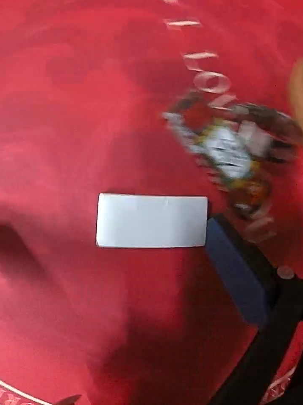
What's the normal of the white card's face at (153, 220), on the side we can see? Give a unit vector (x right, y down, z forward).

x=0.20, y=-0.03, z=-0.98

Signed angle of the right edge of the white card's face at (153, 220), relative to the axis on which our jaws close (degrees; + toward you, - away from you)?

1

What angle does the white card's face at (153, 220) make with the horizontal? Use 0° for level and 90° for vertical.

0°

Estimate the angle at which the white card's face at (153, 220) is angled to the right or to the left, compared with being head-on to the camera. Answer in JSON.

{"direction": "right", "degrees": 12}

